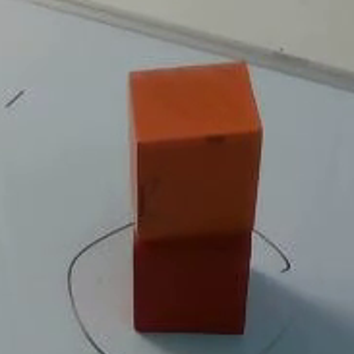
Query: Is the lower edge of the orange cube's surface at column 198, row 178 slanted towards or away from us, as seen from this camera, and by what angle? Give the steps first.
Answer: Normal (right, down, forward): [0.07, 0.56, -0.82]
Result: 35 degrees away
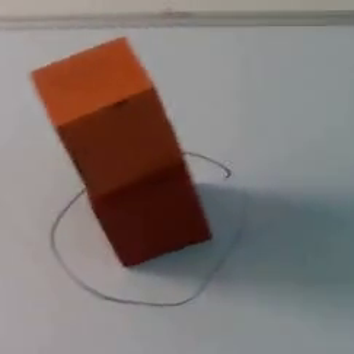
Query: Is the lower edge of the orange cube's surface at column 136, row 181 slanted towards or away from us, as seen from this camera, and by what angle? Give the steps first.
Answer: Normal (right, down, forward): [0.27, 0.57, -0.77]
Result: 36 degrees away
